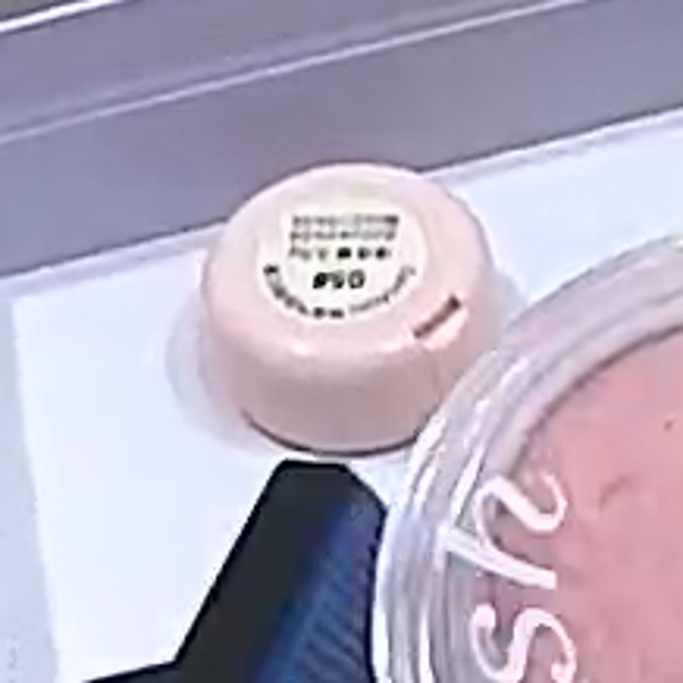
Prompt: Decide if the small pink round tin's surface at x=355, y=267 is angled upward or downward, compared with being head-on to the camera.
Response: up

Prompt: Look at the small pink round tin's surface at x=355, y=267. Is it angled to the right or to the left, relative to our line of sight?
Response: left

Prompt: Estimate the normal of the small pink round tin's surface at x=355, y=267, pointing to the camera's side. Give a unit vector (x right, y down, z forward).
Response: (-0.16, -0.63, -0.76)

